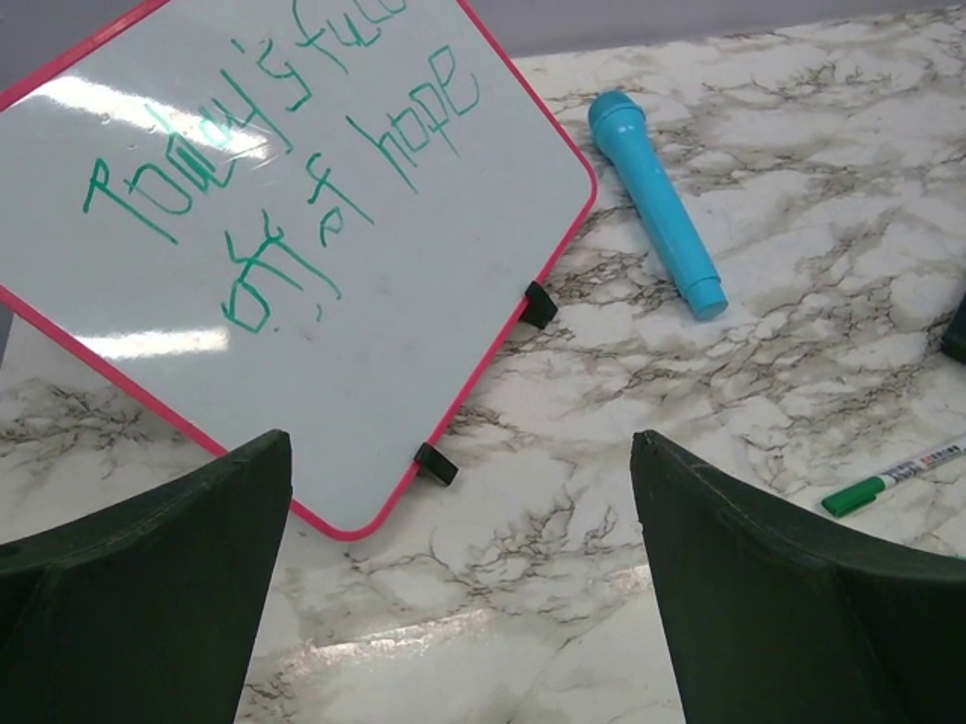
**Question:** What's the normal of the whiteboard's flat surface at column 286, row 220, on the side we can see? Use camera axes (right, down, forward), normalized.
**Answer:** x=0.56, y=-0.11, z=-0.82

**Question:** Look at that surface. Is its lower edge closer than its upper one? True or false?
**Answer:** True

